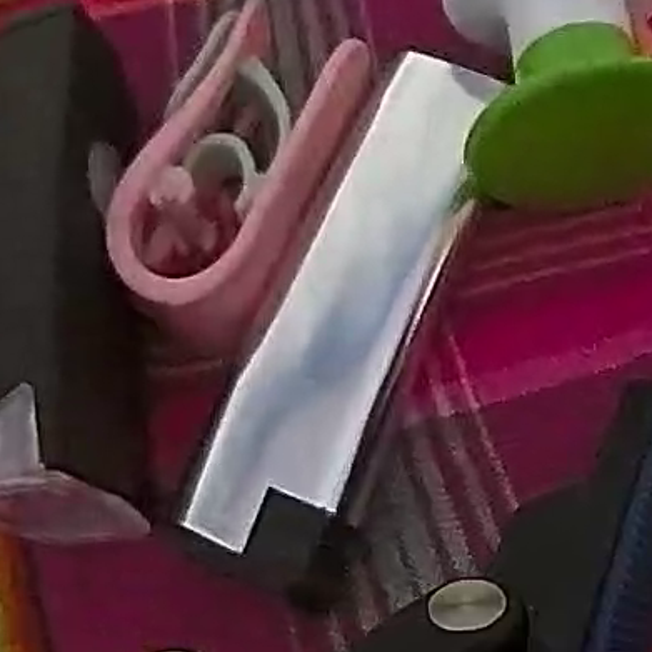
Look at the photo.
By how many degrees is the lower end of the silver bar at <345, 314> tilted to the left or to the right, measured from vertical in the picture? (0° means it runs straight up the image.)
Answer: 23° left
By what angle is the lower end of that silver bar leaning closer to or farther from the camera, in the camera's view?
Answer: 20° closer
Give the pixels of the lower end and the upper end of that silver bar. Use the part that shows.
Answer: <247, 571> and <461, 62>
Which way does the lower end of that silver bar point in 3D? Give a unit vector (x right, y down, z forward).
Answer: (-0.40, 0.87, -0.30)
